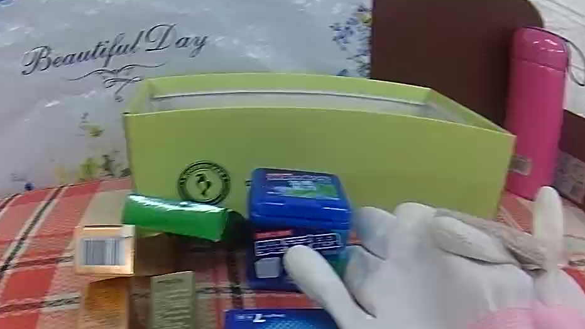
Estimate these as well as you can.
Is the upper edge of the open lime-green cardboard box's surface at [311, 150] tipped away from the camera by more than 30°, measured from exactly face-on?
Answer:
No.
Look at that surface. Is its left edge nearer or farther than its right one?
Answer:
Nearer.
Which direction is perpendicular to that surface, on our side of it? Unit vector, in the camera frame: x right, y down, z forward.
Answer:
[0.18, 0.36, -0.91]
